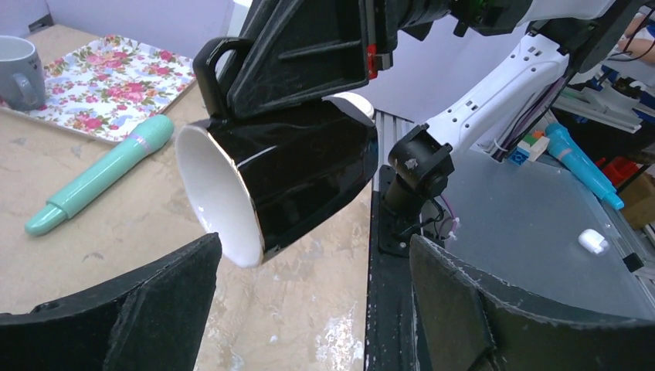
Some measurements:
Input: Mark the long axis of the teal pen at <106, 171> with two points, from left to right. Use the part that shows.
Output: <29, 234> and <170, 119>
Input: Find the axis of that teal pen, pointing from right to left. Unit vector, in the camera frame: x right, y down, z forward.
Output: x=-0.33, y=0.66, z=-0.68
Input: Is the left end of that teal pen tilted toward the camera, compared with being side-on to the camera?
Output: yes
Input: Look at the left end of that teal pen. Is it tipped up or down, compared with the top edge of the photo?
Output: down
